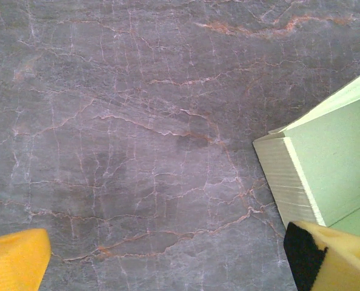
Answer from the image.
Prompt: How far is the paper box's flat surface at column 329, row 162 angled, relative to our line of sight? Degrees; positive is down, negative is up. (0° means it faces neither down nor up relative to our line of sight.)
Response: -3

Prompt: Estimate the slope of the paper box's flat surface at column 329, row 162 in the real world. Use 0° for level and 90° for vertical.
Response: 2 degrees.

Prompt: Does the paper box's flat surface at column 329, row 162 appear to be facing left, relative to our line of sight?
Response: Nope.

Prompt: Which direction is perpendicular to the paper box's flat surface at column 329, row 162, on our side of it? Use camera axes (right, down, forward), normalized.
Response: (0.32, -0.09, -0.94)

